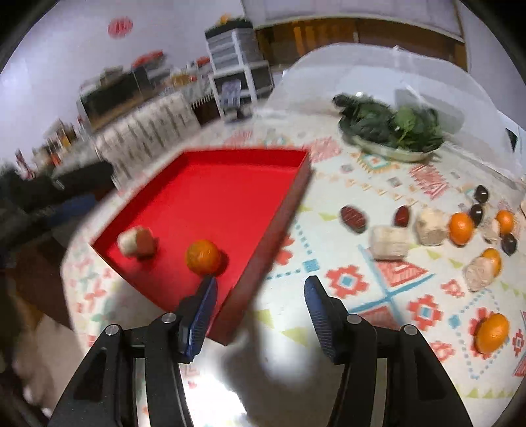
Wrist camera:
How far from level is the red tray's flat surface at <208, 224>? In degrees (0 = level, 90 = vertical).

0°

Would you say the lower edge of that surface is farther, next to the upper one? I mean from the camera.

no

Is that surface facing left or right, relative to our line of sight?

left

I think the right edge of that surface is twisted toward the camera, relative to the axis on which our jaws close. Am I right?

yes

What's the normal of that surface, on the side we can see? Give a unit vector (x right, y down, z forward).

x=-0.19, y=-0.71, z=-0.68

